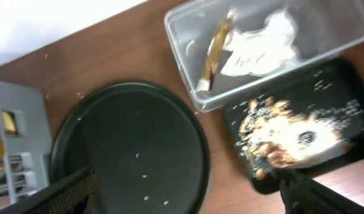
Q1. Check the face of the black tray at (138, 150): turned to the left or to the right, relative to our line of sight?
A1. left

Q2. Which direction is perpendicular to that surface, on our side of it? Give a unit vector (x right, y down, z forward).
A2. (-0.17, -0.16, -0.97)

